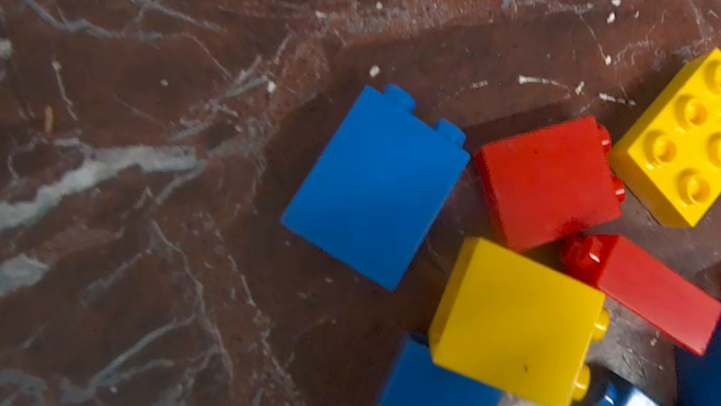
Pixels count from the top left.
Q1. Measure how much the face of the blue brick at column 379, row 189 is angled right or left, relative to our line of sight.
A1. 1° left.

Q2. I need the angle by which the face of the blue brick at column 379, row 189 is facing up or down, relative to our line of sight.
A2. 3° up.

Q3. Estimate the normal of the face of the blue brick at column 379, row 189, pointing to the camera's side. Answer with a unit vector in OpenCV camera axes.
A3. [-0.06, -0.03, -1.00]

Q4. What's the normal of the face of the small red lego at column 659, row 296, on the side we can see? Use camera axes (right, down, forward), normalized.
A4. [-0.10, -0.05, -0.99]

